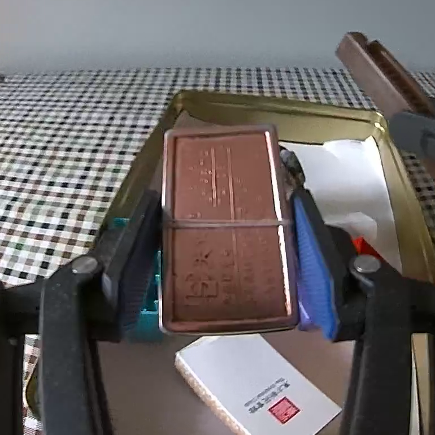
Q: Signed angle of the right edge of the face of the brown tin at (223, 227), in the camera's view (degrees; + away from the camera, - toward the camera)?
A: -2
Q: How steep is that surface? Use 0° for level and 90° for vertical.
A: 22°
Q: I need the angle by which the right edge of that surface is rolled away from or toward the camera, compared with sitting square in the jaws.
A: 3° toward
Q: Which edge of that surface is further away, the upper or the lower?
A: upper
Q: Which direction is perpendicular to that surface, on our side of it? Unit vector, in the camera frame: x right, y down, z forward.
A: (-0.05, -0.33, -0.94)
